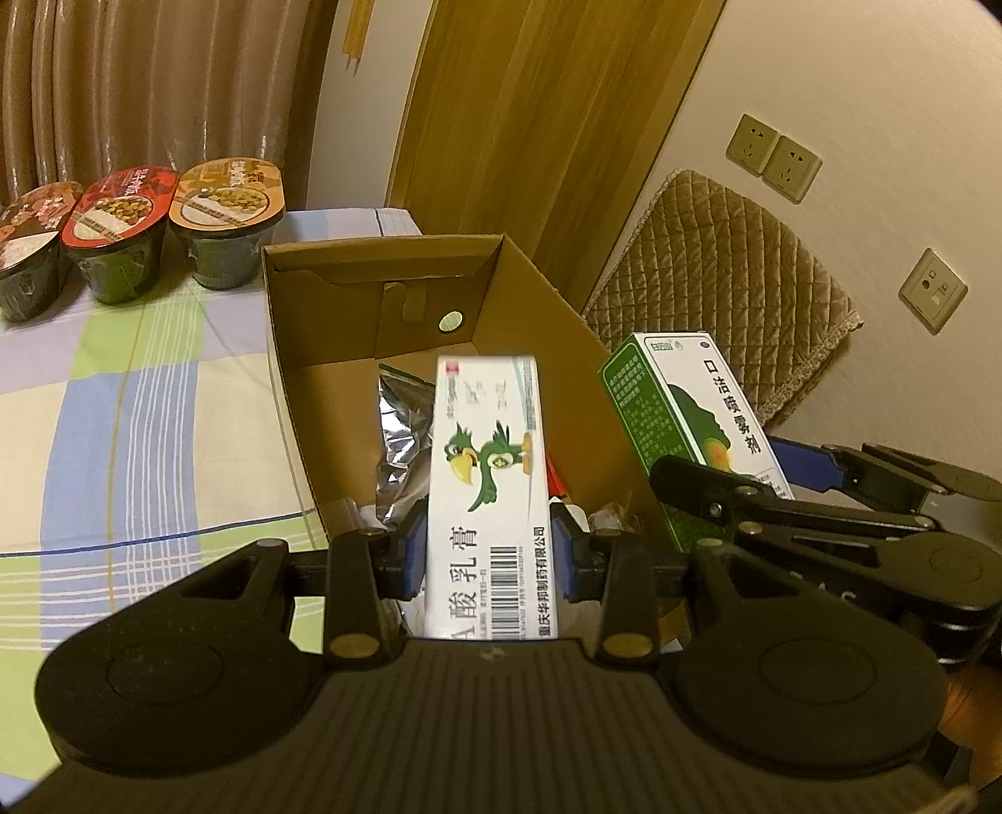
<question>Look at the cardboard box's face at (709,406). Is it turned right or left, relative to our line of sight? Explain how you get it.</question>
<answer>Normal (right, down, forward): x=0.36, y=-0.49, z=-0.80
Result: right</answer>
